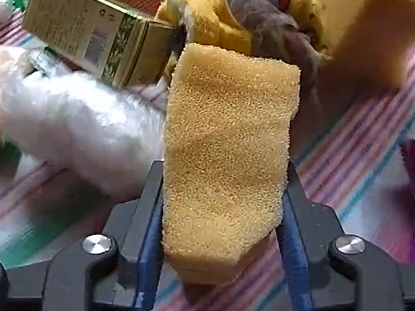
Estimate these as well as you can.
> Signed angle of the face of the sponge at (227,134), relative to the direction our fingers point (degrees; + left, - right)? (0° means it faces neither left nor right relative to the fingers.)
-4
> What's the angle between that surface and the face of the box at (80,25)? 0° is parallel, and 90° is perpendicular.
26 degrees
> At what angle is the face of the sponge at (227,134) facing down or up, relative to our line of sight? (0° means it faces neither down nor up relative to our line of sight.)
Up by 9 degrees
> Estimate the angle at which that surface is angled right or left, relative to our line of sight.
Right by 5 degrees
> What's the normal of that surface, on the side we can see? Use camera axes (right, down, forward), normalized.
x=0.03, y=-0.10, z=-0.99
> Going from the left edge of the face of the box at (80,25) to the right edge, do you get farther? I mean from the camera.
No
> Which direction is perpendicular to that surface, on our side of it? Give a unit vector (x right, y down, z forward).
x=-0.37, y=0.09, z=-0.92
